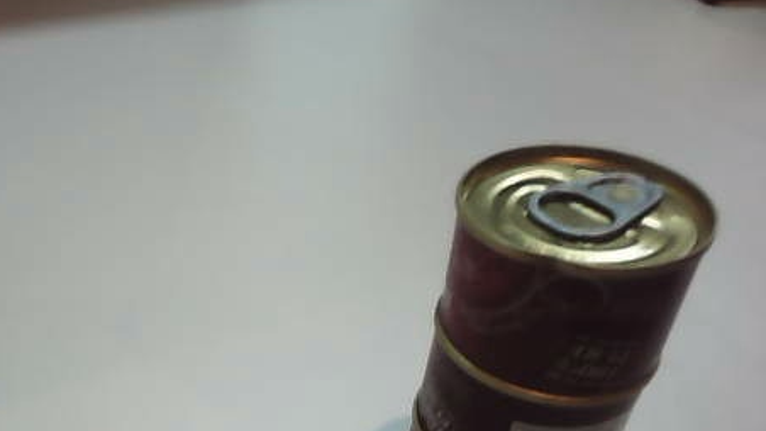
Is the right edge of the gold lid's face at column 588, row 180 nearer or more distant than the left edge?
more distant
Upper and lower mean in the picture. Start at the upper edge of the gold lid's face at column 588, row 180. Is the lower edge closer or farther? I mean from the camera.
closer
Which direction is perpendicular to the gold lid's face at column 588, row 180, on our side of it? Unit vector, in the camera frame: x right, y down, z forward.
x=0.10, y=-0.83, z=-0.55
